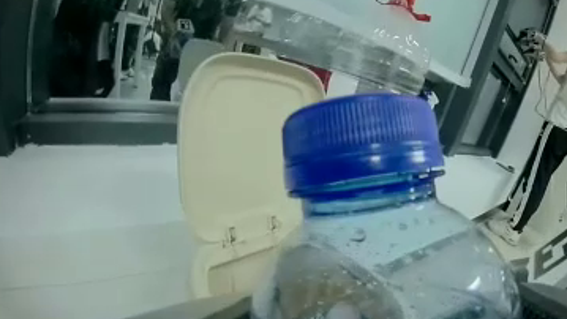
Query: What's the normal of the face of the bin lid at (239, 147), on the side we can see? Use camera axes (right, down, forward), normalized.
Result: (0.50, 0.33, -0.80)
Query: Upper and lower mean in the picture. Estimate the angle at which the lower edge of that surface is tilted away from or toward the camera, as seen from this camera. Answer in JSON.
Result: {"direction": "away", "degrees": 18}
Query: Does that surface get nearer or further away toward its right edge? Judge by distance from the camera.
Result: Further away
